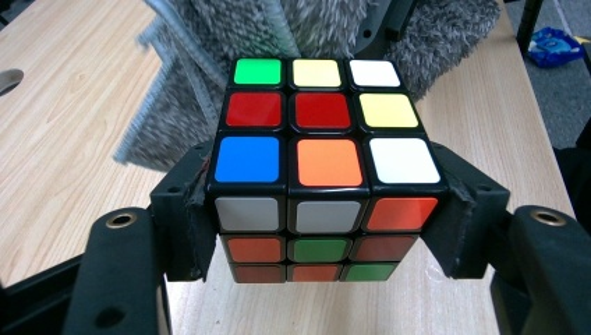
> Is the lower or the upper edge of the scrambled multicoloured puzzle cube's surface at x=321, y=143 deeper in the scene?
The upper edge.
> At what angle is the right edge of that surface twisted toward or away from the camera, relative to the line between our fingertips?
Away from the camera by 2 deg.
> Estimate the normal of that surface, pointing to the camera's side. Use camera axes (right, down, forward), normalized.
[0.04, -0.56, -0.83]
